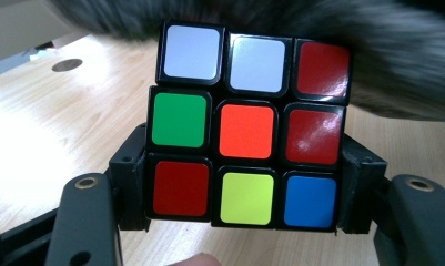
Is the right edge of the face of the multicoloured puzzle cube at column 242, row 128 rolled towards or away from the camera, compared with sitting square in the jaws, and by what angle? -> 1 degree towards
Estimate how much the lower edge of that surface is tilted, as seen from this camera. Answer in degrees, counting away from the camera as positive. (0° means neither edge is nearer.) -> 3
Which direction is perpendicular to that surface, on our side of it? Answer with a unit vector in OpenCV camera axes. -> (0.04, 0.07, -1.00)
